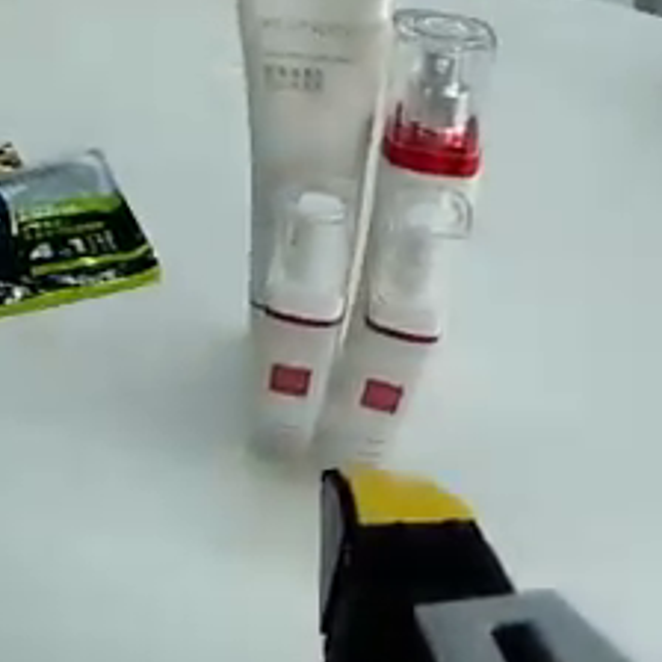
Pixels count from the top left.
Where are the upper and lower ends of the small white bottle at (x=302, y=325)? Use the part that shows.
(x=318, y=192) and (x=276, y=457)
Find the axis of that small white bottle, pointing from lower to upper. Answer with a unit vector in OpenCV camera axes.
(0.14, -0.77, -0.62)
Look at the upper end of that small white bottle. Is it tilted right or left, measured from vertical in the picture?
right
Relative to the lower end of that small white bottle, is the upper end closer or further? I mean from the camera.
closer
